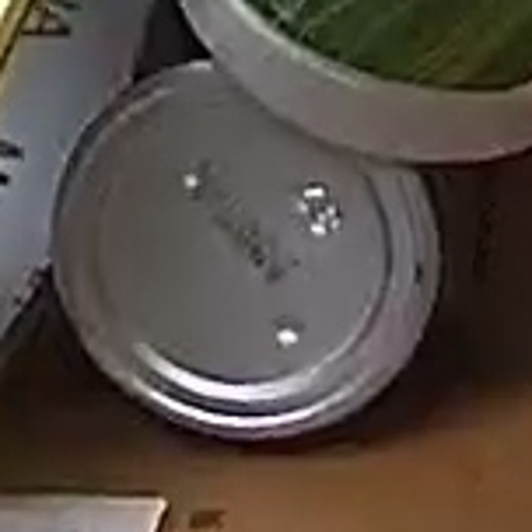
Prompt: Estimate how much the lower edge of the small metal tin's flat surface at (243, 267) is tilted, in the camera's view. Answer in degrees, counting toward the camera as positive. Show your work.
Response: Normal (right, down, forward): (-0.26, 0.20, -0.94)
Result: -12

